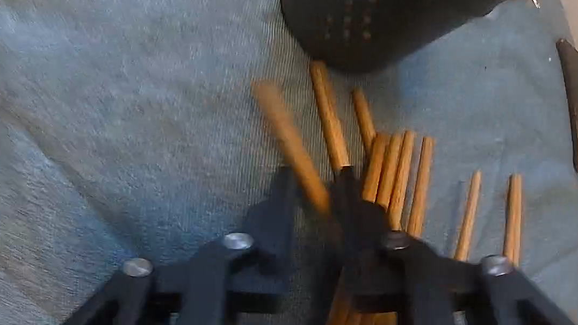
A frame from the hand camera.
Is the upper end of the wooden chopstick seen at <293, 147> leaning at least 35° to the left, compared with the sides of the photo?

no

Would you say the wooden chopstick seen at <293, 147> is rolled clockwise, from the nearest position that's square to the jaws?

no

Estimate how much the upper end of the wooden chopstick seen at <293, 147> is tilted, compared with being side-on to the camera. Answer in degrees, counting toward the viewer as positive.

-8

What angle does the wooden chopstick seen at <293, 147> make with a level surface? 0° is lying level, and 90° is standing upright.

9°

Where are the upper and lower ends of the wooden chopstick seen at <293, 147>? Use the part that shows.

<259, 79> and <327, 214>

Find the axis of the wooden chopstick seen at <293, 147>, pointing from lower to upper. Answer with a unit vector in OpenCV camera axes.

(-0.44, -0.89, 0.10)

